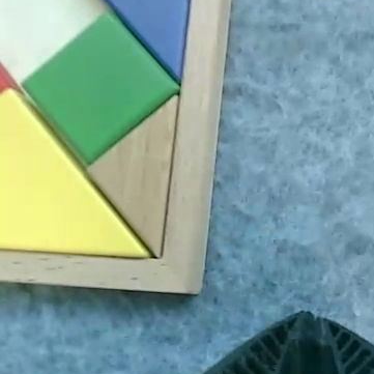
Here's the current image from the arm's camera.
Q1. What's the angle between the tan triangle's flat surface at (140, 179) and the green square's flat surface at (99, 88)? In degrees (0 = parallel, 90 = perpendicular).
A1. 1°

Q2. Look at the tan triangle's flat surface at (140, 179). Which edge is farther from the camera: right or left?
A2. left

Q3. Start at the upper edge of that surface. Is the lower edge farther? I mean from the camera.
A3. no

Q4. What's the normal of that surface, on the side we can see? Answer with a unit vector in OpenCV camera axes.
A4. (-0.33, -0.22, -0.92)

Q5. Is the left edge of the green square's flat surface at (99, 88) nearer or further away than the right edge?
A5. further away

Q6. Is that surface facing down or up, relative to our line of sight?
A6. up

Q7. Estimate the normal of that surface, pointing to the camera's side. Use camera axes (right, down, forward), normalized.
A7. (-0.34, -0.23, -0.91)

